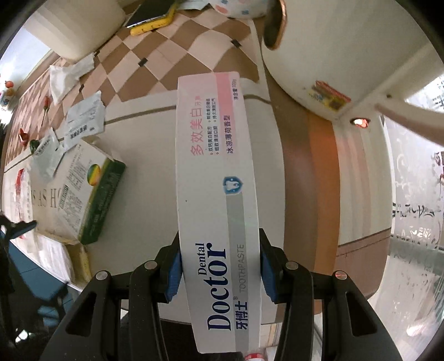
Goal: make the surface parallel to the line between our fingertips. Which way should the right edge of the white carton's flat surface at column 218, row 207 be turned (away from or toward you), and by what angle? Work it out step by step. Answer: Normal (right, down, forward): x=-0.04, y=-0.20, z=-0.98
Line between the fingertips: x=1.00, y=0.00, z=0.01
Result: Turn it away from me by 3°
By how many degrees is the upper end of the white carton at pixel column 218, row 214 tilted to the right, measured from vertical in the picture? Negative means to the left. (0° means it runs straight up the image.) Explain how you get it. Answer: Ends: upper column 211, row 72; lower column 228, row 354
Result: -4
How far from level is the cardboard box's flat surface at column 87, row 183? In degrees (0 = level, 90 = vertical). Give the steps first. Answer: Normal (right, down, forward): x=0.00, y=-0.09, z=-1.00
Up: x=-0.09, y=-0.09, z=-0.99
Result: 5°
